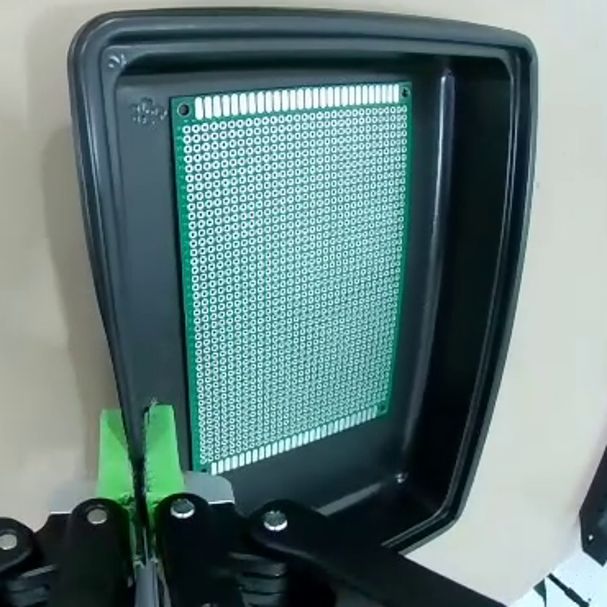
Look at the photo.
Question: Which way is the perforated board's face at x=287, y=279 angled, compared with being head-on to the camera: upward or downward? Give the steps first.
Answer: Normal (right, down, forward): [0.51, 0.36, -0.78]
Result: downward

